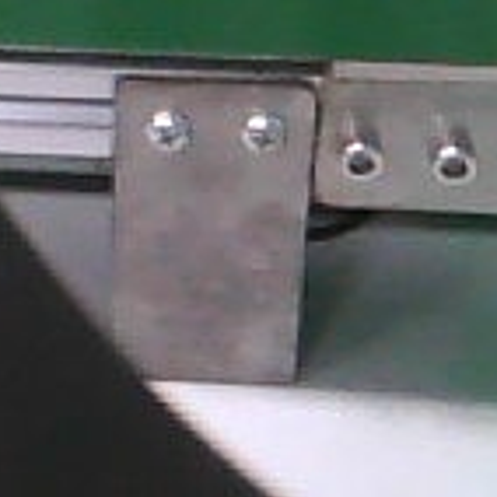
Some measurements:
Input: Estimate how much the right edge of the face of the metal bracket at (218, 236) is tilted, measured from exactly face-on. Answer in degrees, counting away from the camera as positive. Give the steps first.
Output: Normal (right, down, forward): [0.08, 0.68, -0.72]
Result: 5
